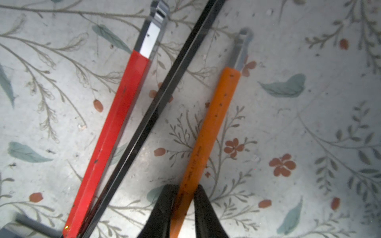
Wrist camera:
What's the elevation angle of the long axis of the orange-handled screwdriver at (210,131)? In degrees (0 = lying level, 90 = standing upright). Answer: 4 degrees
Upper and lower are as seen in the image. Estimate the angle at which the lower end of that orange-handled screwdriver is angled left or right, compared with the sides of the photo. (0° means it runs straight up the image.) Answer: 21 degrees left
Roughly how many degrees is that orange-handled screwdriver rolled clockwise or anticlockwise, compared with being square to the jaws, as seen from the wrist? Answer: 22 degrees clockwise
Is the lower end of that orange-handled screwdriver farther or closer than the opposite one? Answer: farther
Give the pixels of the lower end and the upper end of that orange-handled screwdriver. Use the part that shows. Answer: (169,237) and (249,28)
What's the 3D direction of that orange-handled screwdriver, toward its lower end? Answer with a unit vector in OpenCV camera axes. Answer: (-0.36, 0.93, 0.10)
